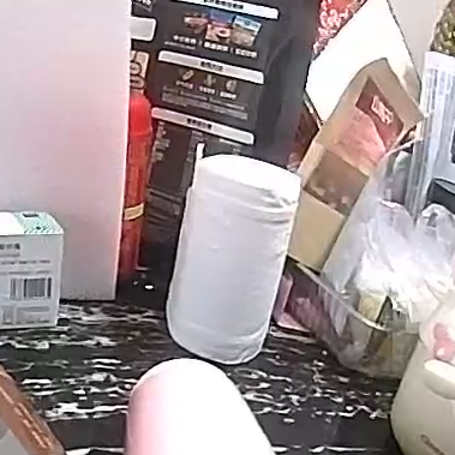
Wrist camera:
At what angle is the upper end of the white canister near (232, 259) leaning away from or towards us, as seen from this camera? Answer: towards by 22 degrees
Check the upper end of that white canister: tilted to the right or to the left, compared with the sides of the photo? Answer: right
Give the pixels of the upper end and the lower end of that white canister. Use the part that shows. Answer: (250, 157) and (210, 361)
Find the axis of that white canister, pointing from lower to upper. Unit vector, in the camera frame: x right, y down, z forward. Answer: (0.21, -0.92, -0.32)
